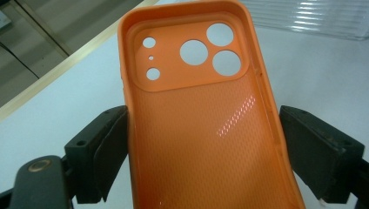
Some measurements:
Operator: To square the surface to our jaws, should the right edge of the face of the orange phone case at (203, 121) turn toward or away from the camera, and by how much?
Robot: 0°
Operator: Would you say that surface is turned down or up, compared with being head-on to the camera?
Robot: up
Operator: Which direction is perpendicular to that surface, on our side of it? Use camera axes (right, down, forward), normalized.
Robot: (0.00, -0.26, -0.97)
